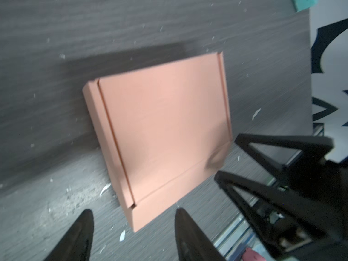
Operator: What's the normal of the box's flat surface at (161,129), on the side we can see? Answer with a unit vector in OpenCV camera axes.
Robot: x=0.67, y=0.07, z=-0.74
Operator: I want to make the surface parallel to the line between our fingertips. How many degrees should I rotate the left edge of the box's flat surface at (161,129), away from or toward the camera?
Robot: Turn it away from the camera by 26 degrees.
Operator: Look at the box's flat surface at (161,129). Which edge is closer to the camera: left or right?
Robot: Left.
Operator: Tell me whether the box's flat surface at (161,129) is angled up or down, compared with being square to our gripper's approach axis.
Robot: Up.
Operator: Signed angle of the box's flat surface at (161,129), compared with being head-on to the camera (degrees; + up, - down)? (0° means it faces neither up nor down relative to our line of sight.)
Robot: -4
